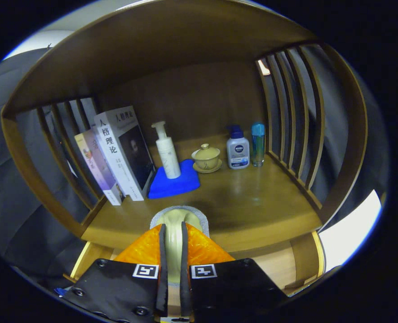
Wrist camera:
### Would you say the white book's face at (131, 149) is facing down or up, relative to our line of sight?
Up

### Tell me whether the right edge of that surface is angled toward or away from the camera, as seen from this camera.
Away from the camera

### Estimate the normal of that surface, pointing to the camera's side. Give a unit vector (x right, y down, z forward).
[0.98, -0.18, -0.05]

